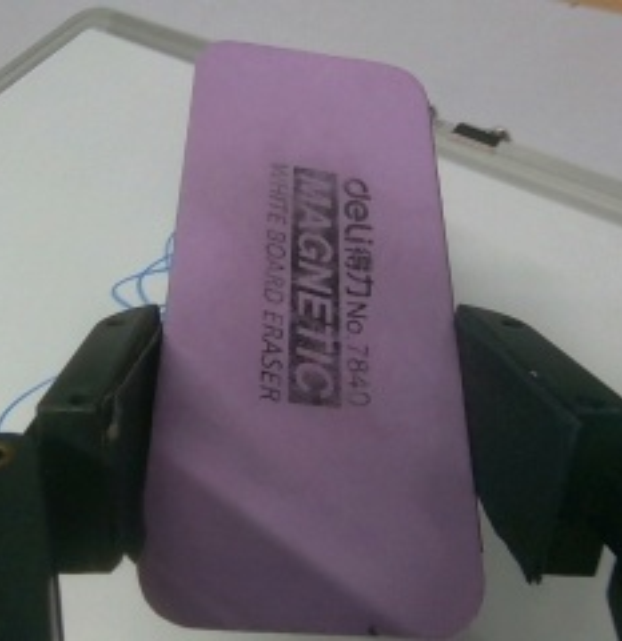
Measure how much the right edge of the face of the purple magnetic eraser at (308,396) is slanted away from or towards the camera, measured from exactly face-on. 4 deg away
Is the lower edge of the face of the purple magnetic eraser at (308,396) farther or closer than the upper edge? closer
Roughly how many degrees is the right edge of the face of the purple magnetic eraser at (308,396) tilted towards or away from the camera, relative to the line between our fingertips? 2 deg towards
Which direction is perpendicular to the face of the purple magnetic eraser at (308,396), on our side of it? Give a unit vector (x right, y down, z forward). (0.07, -0.35, -0.94)
